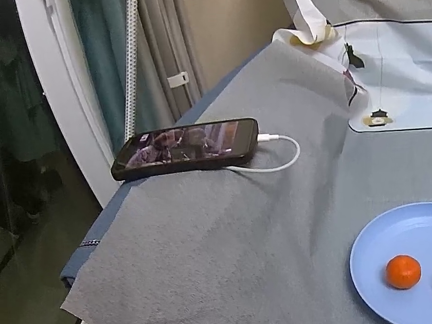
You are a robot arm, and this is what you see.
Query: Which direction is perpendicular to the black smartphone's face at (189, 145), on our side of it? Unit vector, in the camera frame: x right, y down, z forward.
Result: x=-0.21, y=-0.80, z=-0.56
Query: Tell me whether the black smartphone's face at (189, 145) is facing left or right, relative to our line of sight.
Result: Left.
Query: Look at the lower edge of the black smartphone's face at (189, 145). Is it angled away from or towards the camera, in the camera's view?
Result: Towards the camera.
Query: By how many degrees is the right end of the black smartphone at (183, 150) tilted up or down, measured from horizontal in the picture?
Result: Up by 9 degrees.
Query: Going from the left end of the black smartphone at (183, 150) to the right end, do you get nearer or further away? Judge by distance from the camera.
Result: Nearer.
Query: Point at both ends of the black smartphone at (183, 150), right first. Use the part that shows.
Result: (258, 140) and (109, 163)
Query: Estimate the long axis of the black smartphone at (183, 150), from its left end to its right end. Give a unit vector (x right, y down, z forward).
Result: x=0.97, y=-0.09, z=-0.22
